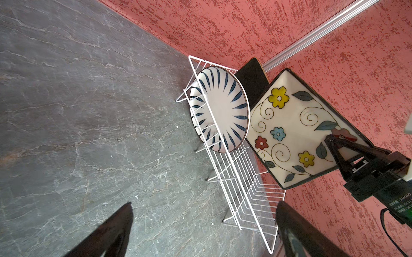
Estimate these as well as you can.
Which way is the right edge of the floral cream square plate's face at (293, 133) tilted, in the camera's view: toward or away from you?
Toward
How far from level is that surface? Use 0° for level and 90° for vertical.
78 deg
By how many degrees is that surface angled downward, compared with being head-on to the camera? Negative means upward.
11
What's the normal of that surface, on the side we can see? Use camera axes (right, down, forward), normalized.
x=-0.74, y=0.16, z=-0.65
